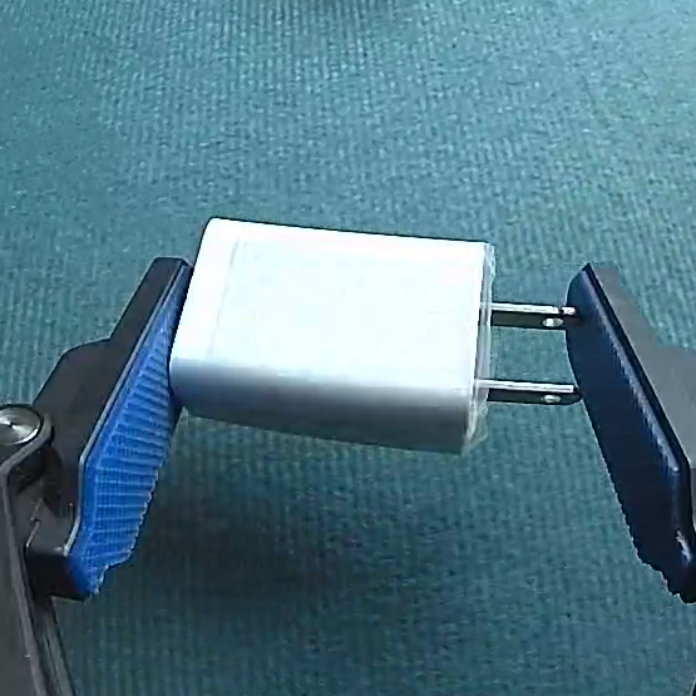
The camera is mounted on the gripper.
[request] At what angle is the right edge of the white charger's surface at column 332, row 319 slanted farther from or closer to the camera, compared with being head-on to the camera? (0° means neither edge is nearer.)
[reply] Closer by 5 degrees.
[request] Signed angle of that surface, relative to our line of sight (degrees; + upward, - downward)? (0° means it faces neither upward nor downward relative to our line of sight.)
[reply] 23
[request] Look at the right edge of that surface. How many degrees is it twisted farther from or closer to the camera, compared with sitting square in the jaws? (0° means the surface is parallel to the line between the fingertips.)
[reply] Closer by 2 degrees.
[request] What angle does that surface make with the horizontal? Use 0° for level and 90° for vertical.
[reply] 5 degrees.
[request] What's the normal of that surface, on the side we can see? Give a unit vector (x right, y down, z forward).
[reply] x=-0.06, y=-0.35, z=-0.93
